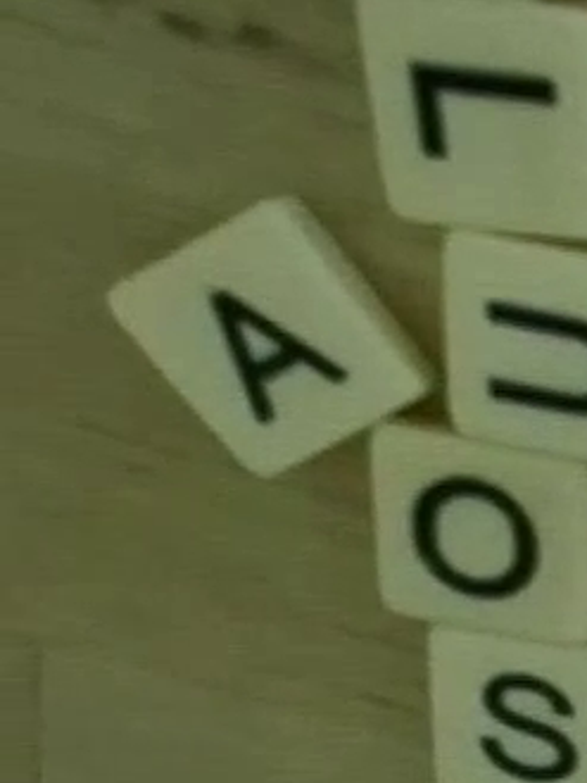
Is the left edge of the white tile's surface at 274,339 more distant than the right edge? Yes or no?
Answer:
yes
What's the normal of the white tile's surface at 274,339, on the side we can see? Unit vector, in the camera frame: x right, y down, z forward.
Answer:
x=-0.50, y=0.29, z=-0.81
